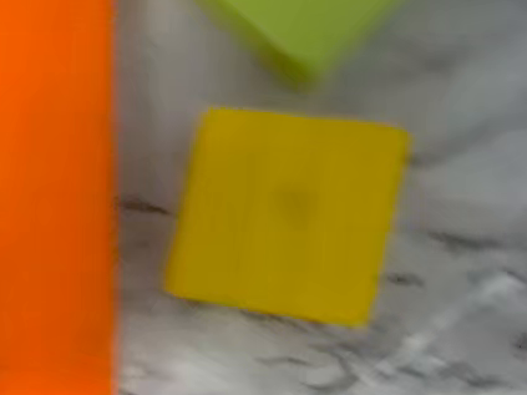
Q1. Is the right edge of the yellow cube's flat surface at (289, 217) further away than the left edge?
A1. yes

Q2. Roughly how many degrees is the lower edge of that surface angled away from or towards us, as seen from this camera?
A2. towards by 5 degrees

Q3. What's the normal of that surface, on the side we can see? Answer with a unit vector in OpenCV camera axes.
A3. (0.16, -0.10, -0.98)

